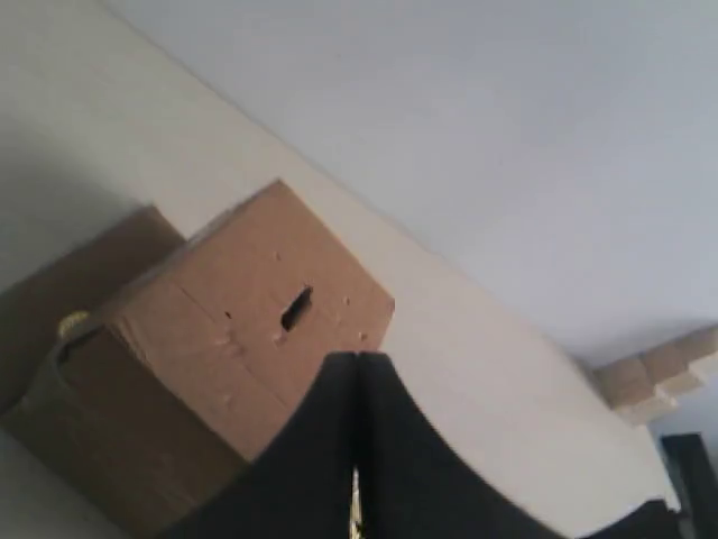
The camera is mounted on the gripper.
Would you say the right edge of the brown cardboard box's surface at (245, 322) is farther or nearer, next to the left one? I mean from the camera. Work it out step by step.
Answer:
Normal (right, down, forward): [0.69, -0.52, -0.51]
Result: Farther.
